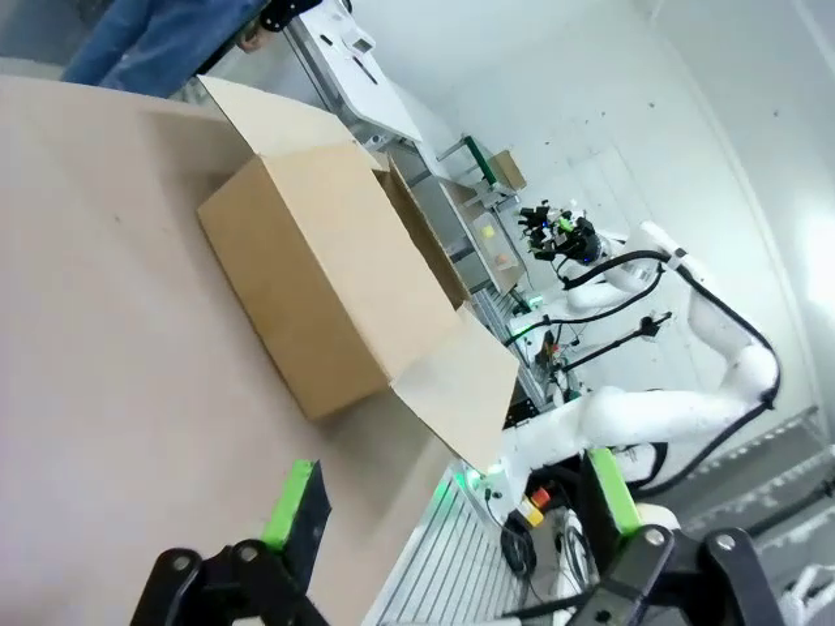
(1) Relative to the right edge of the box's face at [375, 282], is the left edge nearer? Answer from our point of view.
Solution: Yep
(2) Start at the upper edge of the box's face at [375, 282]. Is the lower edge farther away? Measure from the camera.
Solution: Nope
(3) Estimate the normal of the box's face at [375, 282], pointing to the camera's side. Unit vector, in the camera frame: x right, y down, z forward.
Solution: x=0.80, y=-0.47, z=-0.36
